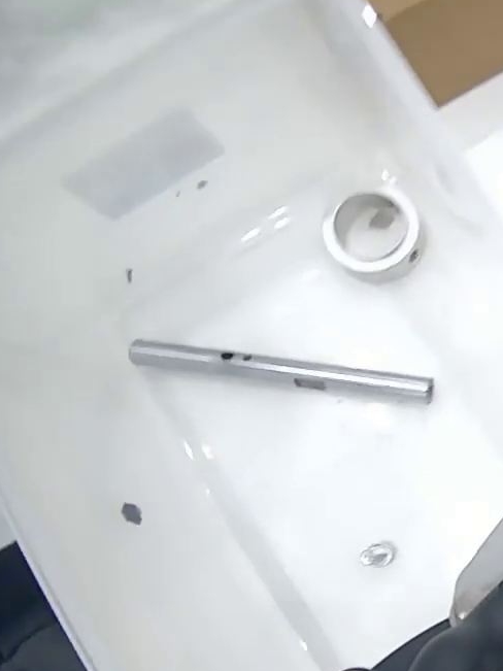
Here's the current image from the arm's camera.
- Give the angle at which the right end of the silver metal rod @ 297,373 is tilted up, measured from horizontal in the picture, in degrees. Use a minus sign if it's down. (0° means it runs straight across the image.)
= -8
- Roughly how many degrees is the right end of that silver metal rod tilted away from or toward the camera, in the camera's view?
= 29 degrees toward
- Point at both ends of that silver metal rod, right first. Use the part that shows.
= 433,392 and 129,349
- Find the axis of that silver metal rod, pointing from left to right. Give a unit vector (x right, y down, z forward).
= x=0.84, y=0.12, z=-0.52
